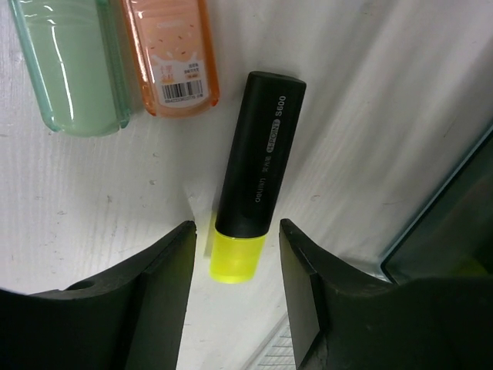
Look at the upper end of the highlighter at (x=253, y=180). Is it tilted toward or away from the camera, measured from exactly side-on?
toward
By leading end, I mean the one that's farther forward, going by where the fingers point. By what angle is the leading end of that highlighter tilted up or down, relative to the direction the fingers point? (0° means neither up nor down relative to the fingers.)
up by 67°
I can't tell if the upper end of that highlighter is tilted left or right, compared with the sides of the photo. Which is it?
right
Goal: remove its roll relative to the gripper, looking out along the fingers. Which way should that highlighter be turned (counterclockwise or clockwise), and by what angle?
turn it counterclockwise by 15°
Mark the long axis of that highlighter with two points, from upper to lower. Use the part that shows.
(x=282, y=74) and (x=225, y=283)
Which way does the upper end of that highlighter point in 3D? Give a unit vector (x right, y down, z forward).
x=0.23, y=-0.87, z=-0.44
